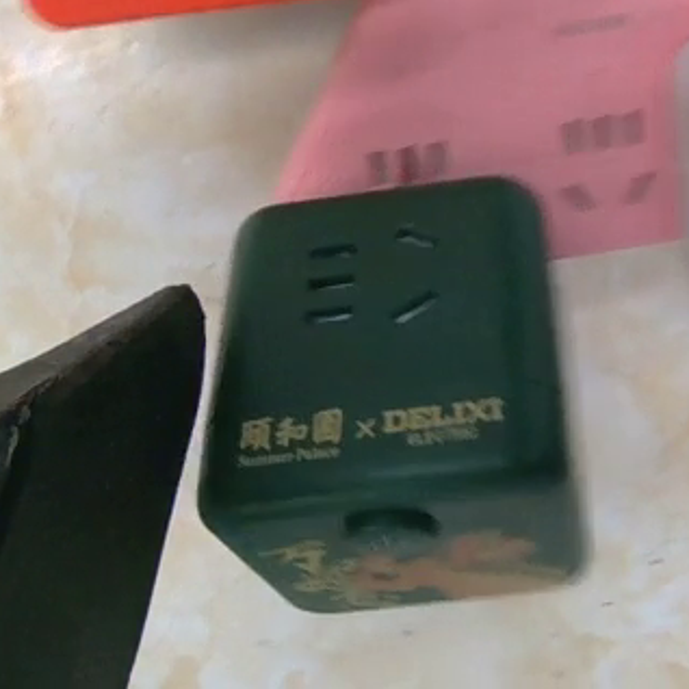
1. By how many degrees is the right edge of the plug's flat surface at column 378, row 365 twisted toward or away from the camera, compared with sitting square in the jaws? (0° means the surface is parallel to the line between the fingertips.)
toward by 5°
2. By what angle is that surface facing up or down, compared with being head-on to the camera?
up by 32°
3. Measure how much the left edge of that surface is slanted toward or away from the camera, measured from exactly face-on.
away by 13°
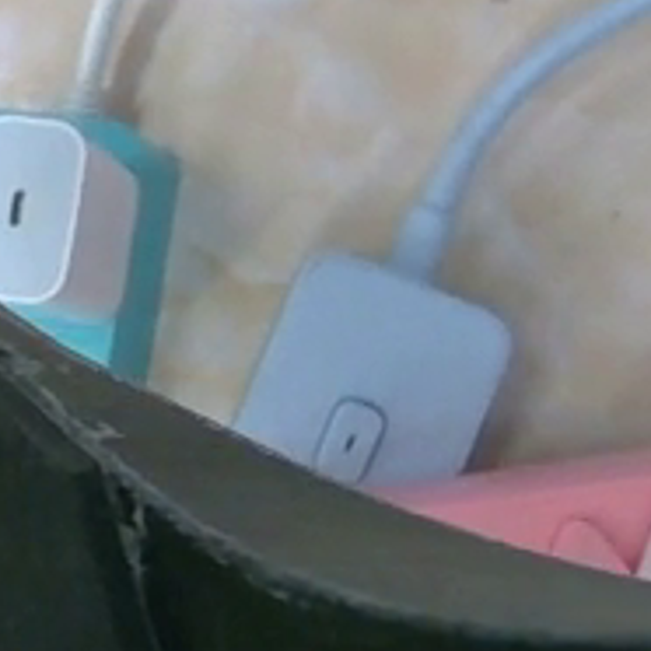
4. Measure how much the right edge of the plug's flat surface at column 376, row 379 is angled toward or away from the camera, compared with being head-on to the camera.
away by 8°
